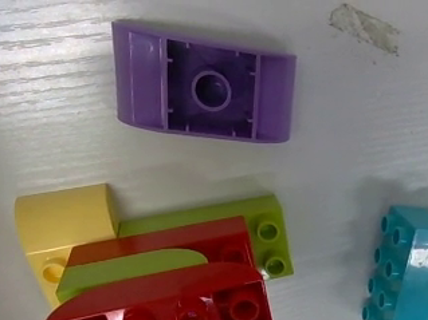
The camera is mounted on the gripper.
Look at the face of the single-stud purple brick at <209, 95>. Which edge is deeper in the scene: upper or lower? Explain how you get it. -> Normal (right, down, forward): (0.10, 0.24, -0.96)
Result: lower
